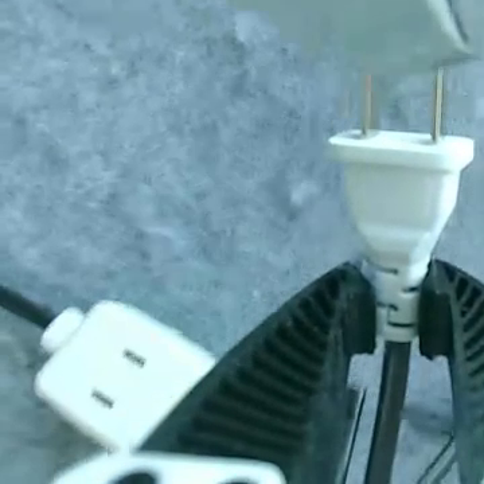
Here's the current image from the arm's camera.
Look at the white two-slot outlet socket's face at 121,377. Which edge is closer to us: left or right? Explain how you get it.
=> Normal (right, down, forward): x=-0.21, y=-0.19, z=-0.96
Result: right
